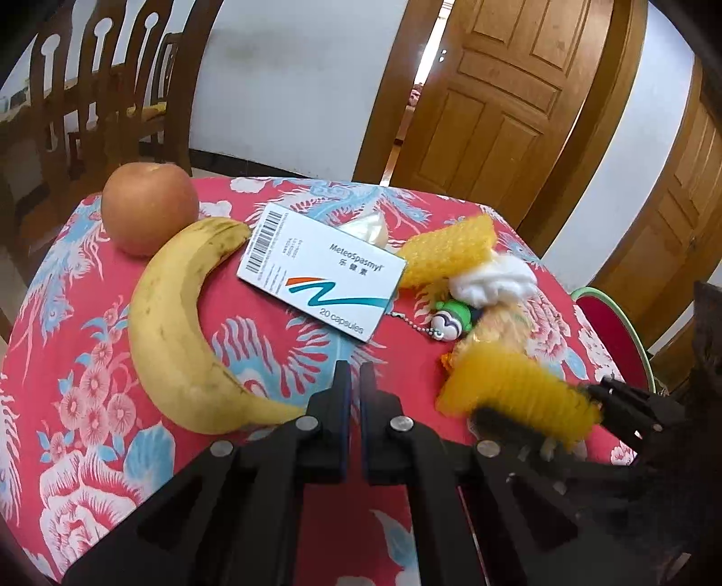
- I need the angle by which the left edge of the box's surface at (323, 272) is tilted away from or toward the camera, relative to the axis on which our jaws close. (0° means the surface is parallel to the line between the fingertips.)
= Away by 7°
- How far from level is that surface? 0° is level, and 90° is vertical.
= 51°
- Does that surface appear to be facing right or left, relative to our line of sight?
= Left
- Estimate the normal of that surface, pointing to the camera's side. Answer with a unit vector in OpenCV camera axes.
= (-0.10, 0.03, -0.99)
